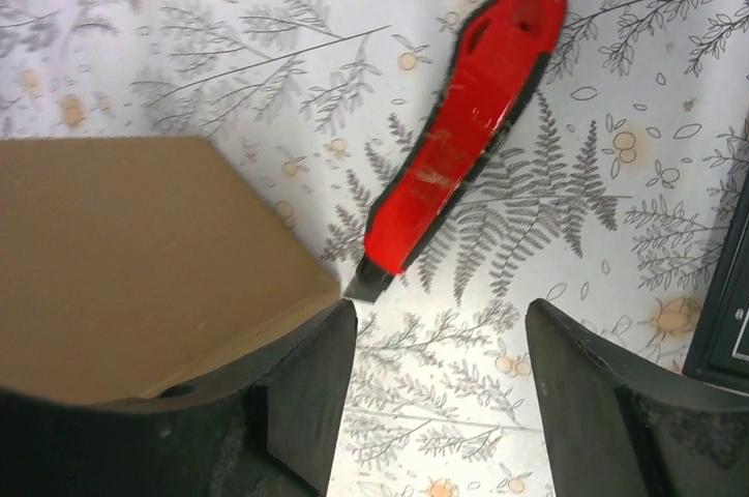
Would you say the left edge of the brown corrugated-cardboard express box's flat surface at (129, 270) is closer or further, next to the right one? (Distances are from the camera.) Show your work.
Normal (right, down, forward): (0.59, -0.64, -0.49)
Result: Closer.
